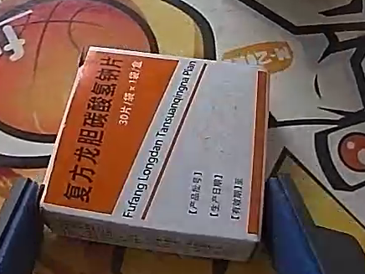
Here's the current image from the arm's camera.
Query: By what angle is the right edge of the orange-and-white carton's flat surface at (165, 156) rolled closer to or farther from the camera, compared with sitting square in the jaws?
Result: closer to the camera by 1 degree
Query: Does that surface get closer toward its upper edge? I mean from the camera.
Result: no
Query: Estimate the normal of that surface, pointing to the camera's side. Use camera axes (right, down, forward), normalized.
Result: [0.05, -0.50, -0.86]
